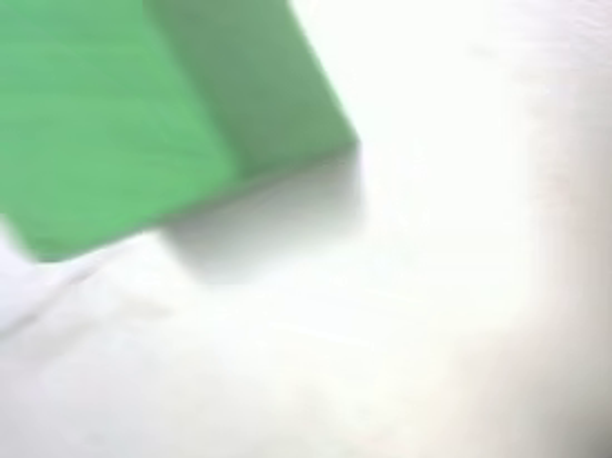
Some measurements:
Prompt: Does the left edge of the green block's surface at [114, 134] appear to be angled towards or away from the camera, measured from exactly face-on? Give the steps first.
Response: Normal (right, down, forward): x=-0.43, y=0.21, z=-0.88
Result: Away

